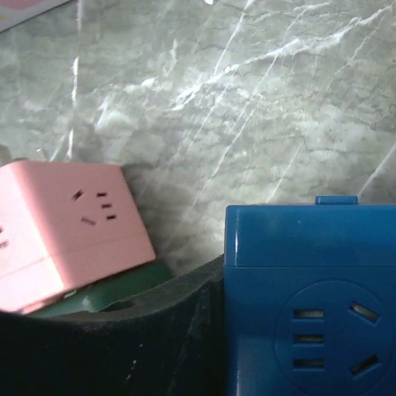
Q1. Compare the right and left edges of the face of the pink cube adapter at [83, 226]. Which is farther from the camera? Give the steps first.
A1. Normal (right, down, forward): [0.80, -0.37, -0.48]
Result: the right edge

